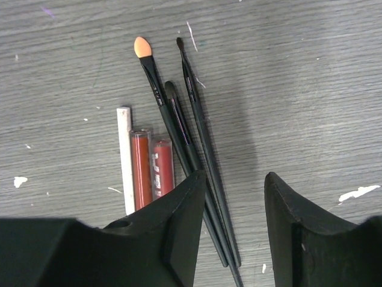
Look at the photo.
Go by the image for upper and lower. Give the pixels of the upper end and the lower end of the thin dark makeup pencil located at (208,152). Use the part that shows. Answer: (178,37) and (239,266)
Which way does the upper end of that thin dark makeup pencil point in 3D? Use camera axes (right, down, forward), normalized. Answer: [-0.26, -0.94, -0.22]
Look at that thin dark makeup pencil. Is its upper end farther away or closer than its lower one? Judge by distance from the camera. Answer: closer
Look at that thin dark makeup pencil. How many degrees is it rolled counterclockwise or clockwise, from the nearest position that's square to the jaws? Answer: 15° CCW
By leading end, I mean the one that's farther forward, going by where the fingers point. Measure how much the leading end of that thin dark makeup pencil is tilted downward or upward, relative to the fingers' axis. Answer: 56° up
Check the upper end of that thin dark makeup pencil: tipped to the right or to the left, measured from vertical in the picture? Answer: left
